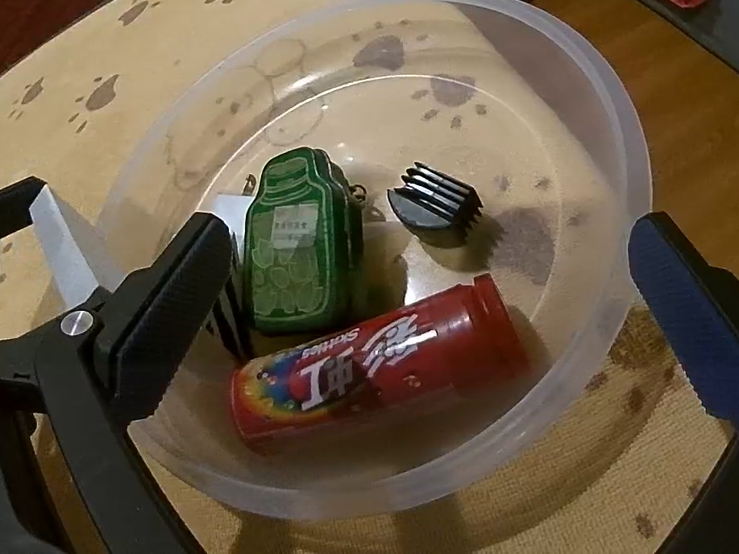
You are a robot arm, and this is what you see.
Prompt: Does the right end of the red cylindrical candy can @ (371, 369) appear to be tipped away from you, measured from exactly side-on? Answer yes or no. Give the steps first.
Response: Ends: right (509, 314); left (229, 409)
Axis, left to right (right, down, forward): x=0.90, y=-0.38, z=-0.22
Result: No

